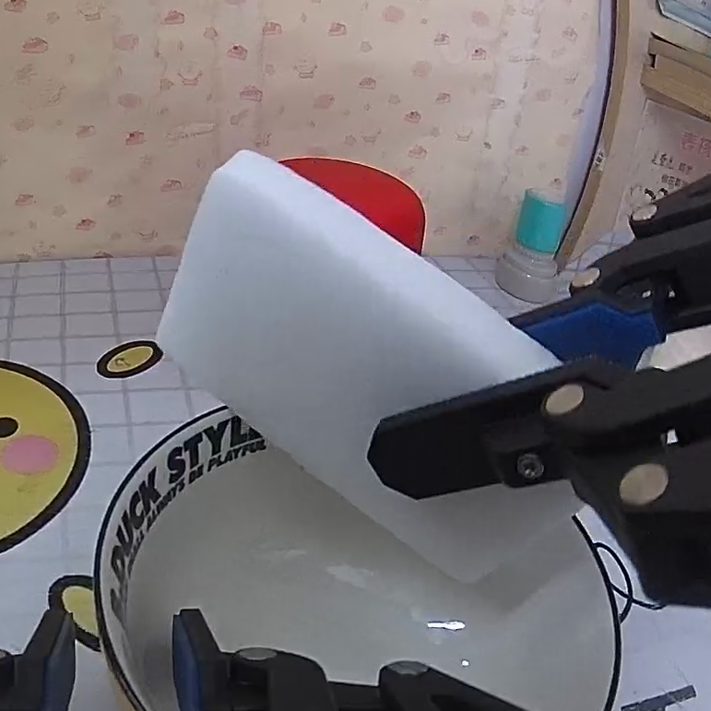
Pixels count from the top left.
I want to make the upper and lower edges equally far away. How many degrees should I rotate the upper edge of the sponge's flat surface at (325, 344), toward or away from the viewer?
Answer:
Turn it away from the viewer by 25 degrees
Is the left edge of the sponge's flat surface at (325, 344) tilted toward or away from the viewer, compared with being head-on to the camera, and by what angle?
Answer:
Away by 21 degrees
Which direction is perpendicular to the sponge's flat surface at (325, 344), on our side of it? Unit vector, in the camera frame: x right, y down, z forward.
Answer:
[-0.30, 0.41, -0.86]
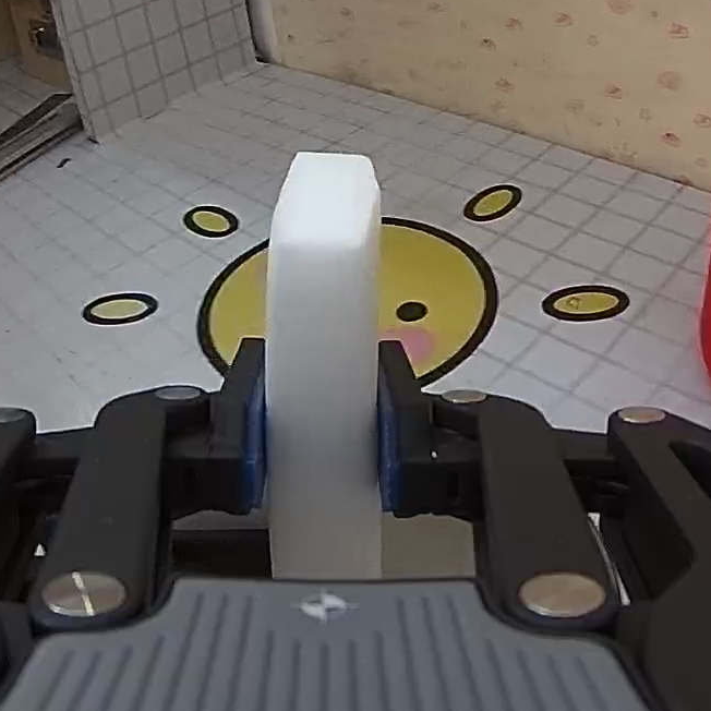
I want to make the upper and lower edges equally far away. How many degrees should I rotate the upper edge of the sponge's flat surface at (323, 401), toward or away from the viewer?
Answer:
Turn it away from the viewer by 12 degrees
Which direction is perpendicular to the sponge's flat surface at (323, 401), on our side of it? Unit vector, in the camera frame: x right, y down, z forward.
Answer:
[0.02, 0.16, -0.99]
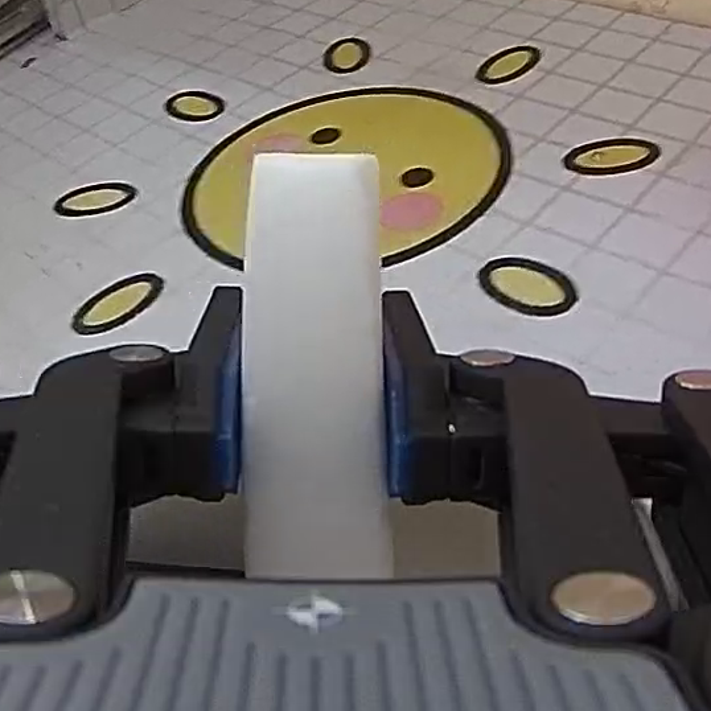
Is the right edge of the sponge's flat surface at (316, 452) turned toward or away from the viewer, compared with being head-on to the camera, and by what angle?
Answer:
Toward by 3 degrees
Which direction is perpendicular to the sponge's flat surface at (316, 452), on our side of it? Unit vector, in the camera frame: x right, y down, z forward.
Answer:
[-0.01, -0.07, -1.00]
